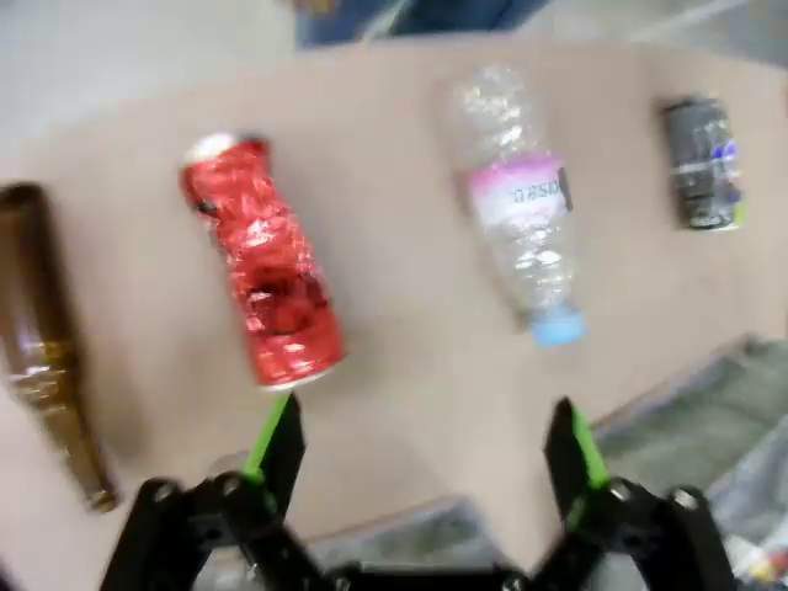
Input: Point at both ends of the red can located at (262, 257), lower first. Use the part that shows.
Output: (314, 378) and (215, 133)
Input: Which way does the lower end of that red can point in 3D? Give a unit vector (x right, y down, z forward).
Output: x=0.36, y=0.92, z=0.17
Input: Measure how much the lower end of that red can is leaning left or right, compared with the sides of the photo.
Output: Right by 22°.
